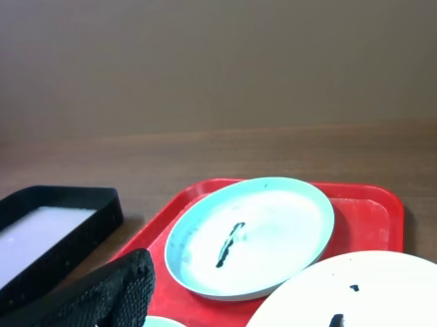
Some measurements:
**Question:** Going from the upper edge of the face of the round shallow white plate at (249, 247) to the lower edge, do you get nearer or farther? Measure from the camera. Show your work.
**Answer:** Normal (right, down, forward): (-0.26, -0.85, -0.46)
Result: nearer

